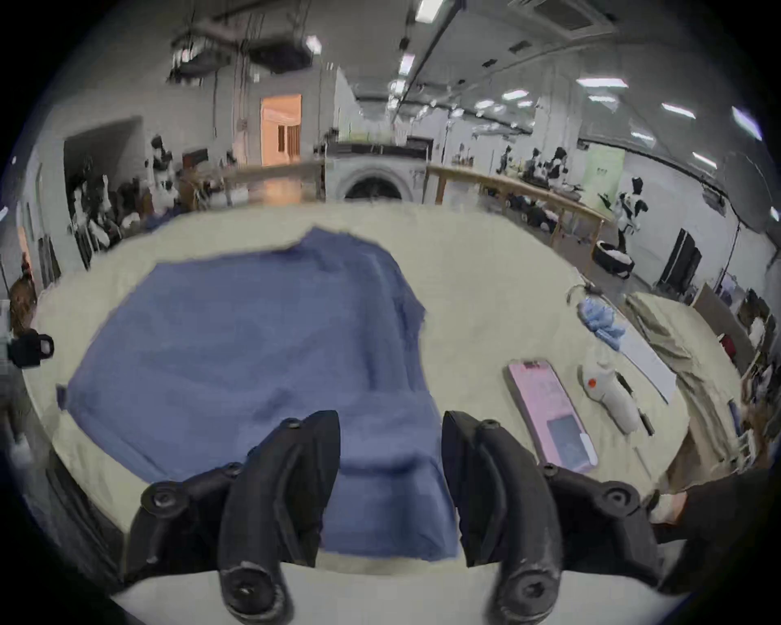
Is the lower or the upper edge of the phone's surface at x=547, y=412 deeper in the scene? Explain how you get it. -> Normal (right, down, forward): (0.11, -0.76, -0.64)
Result: upper
